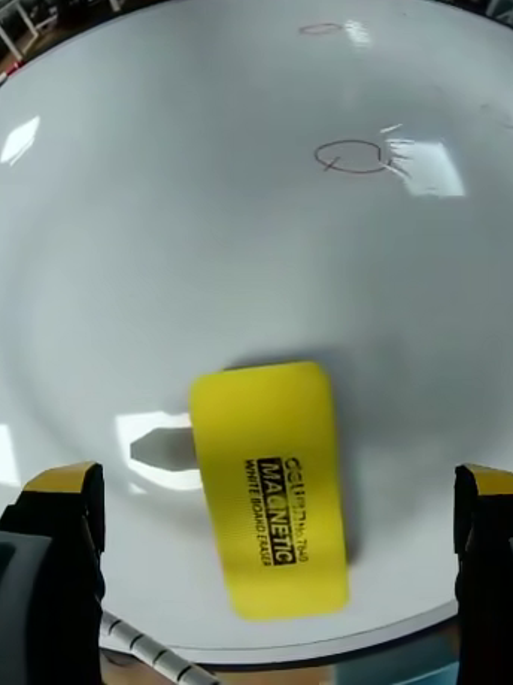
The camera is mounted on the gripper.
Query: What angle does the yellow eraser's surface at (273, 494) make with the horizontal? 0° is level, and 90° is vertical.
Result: 2°
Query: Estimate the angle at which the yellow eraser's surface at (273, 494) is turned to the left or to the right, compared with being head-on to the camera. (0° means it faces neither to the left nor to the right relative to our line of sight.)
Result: to the left by 1°
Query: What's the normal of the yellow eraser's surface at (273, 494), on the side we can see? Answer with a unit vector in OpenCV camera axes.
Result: (-0.07, -0.14, -0.99)
